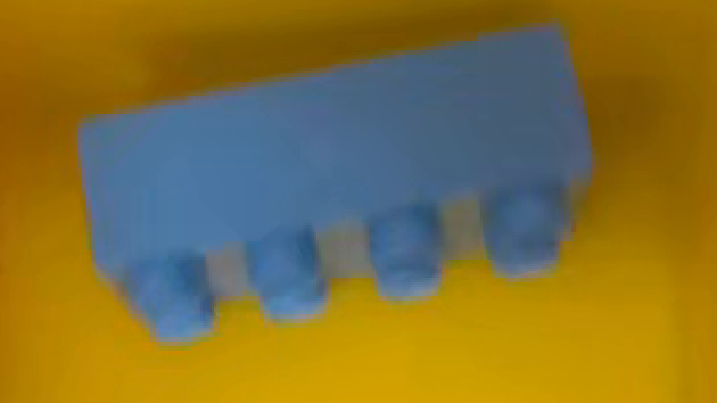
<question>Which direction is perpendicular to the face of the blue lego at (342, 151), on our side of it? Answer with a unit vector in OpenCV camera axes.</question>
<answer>x=0.00, y=-0.23, z=-0.97</answer>
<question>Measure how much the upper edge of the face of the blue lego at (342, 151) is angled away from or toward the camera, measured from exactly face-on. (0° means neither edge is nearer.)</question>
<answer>away by 15°</answer>
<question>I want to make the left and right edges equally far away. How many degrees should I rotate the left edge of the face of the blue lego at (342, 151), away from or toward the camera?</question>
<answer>0°</answer>
